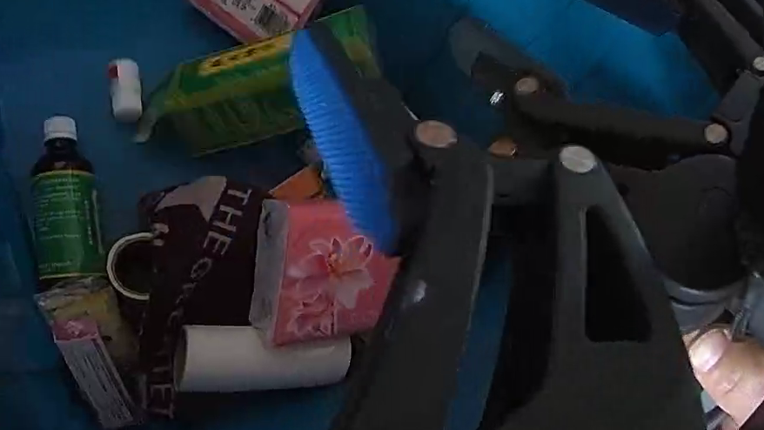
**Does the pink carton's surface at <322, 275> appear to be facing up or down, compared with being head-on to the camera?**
down

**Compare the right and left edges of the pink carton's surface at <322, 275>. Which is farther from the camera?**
right

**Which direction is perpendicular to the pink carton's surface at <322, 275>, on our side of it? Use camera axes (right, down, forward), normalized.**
(0.42, 0.23, -0.88)

